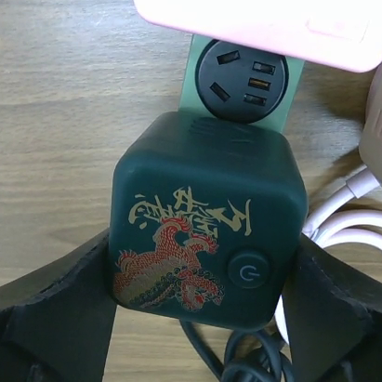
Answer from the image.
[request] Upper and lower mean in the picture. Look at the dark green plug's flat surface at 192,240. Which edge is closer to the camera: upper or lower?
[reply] upper
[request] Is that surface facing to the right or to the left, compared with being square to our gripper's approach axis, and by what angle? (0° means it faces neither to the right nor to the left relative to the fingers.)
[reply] left by 4 deg
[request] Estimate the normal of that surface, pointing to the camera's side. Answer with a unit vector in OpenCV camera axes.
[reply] (-0.13, 0.36, -0.93)
